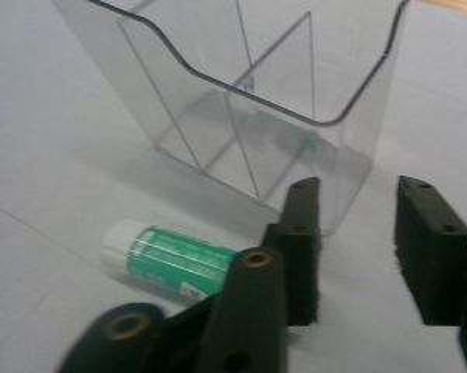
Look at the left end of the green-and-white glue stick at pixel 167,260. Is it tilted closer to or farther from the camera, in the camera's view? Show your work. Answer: Ends: left 105,237; right 224,281
Axis, right to left (right, down, forward): x=-0.87, y=-0.28, z=0.40
Result: Farther.
